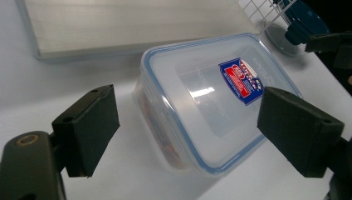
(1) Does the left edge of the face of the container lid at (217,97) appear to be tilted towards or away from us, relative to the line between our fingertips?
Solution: towards
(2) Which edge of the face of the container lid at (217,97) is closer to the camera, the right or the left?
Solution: left
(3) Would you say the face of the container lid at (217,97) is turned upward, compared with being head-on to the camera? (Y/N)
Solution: Y
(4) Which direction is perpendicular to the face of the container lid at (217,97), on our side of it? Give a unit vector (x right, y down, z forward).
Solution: x=0.39, y=-0.43, z=-0.82
